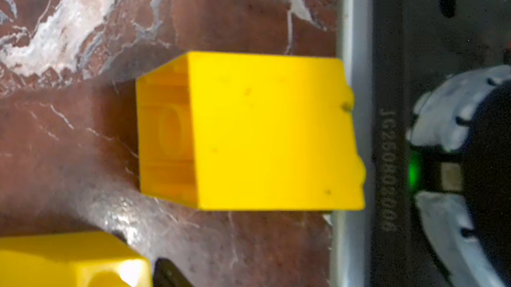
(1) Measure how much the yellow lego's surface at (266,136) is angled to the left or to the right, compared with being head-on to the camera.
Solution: 38° right
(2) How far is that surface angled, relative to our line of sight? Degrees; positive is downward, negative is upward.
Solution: -5
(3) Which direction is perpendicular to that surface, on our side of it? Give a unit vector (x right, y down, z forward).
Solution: x=0.60, y=-0.06, z=-0.80
